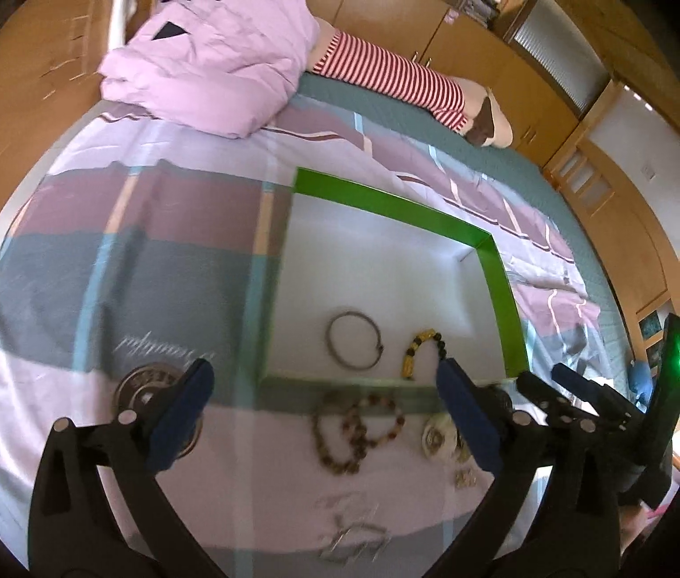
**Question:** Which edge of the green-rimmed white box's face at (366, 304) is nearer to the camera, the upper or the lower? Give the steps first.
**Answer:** Normal (right, down, forward): (0.35, -0.47, -0.81)
Result: Lower

